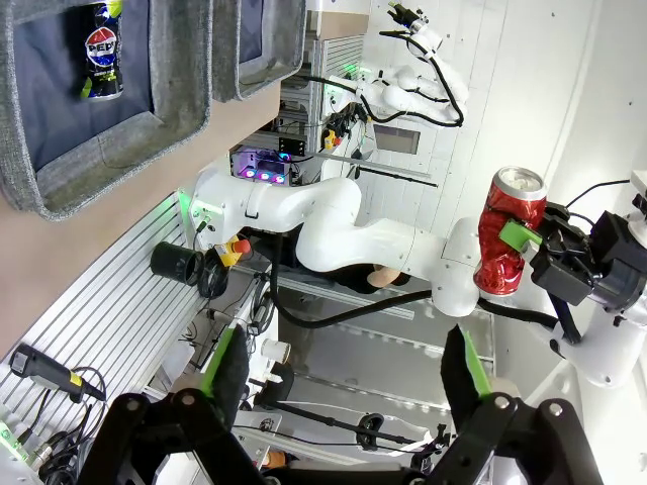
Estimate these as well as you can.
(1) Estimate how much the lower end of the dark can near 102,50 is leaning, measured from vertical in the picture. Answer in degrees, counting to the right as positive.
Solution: 1
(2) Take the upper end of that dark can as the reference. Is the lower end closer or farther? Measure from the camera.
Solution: farther
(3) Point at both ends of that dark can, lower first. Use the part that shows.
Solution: 104,100 and 102,1
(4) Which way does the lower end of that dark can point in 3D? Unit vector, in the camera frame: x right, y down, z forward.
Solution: (-0.15, 0.78, 0.61)
